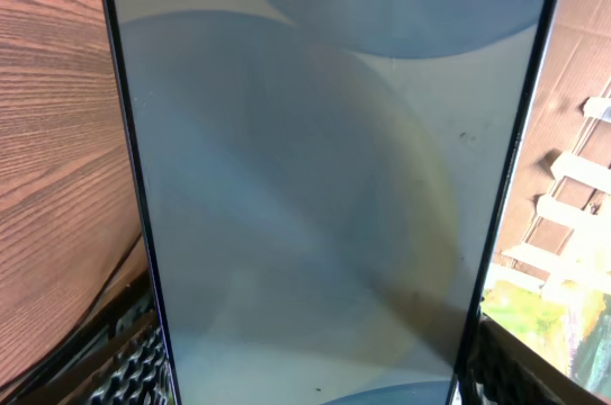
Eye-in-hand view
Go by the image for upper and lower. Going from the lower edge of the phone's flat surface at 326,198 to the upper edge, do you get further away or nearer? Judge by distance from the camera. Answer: nearer
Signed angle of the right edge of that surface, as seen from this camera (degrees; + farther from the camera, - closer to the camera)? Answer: 3
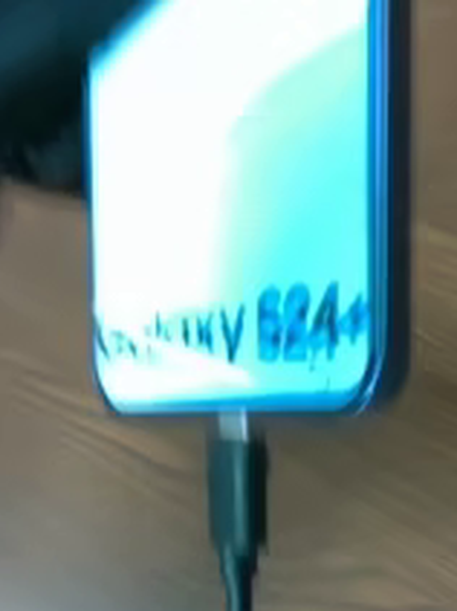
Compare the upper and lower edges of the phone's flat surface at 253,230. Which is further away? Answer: upper
